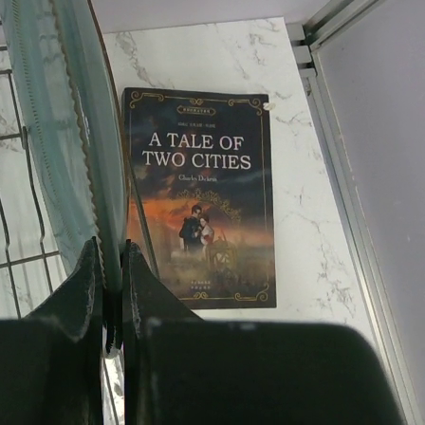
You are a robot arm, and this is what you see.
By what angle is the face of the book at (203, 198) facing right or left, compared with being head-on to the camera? 20° right.
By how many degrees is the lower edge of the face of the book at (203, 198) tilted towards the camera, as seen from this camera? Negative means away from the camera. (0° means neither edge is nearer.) 8
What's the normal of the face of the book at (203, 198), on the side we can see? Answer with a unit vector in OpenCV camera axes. (0.37, -0.10, -0.93)
